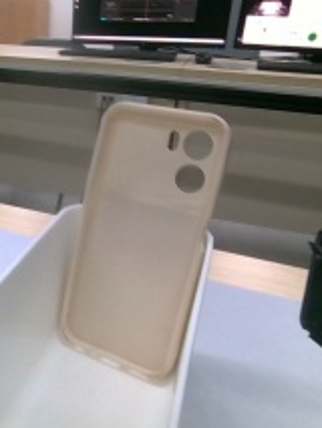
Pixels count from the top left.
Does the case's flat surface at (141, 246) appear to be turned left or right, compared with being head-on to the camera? Left.
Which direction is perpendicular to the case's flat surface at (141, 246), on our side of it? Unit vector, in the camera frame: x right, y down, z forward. [-0.22, 0.05, -0.97]
